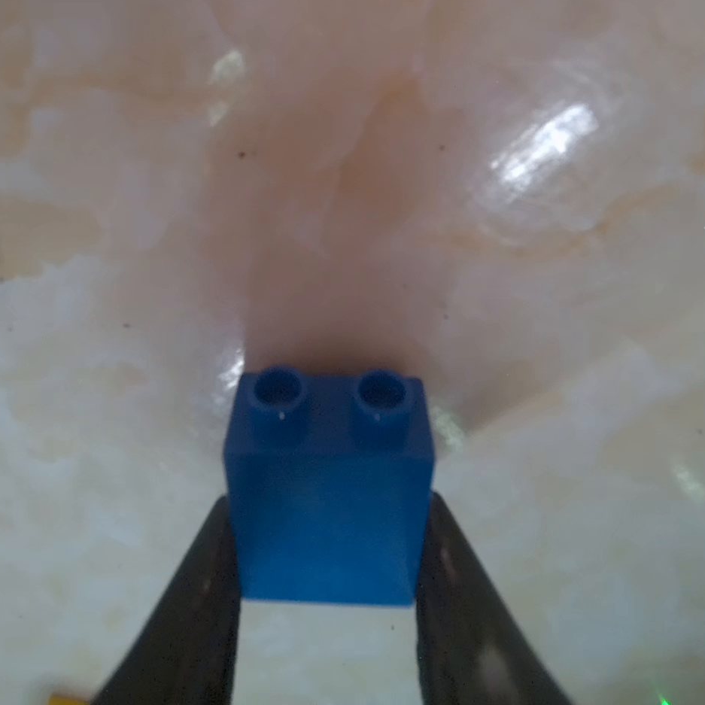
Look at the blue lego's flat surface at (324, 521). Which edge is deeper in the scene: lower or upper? the lower edge
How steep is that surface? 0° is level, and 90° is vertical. 4°
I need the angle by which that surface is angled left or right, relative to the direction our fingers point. left by 3°
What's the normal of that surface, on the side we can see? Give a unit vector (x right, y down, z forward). (0.00, 0.59, -0.81)
